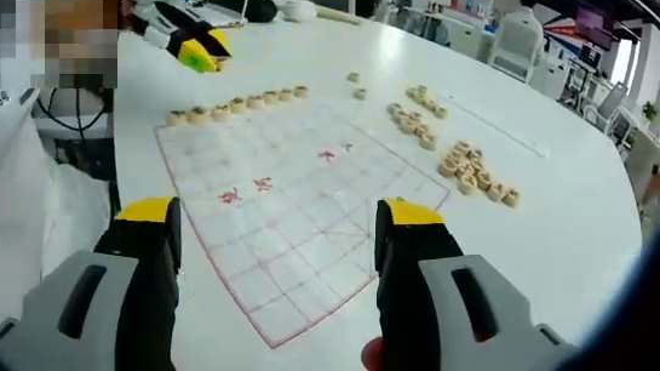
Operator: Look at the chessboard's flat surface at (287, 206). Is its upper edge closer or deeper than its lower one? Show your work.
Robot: Normal (right, down, forward): x=0.20, y=-0.67, z=-0.71
Result: Deeper
